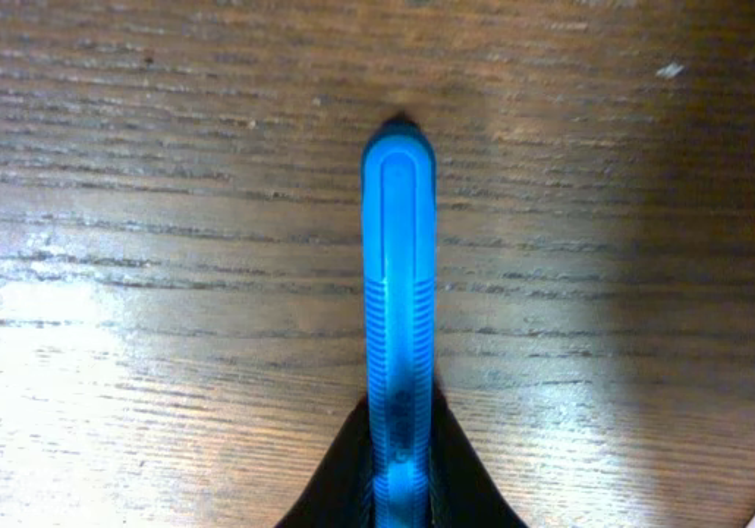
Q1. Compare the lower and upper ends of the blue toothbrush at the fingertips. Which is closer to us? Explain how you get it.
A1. Ends: upper (x=391, y=119); lower (x=406, y=526)
Axis, lower to upper (right, down, forward): x=-0.05, y=-0.96, z=-0.27
Result: the upper end

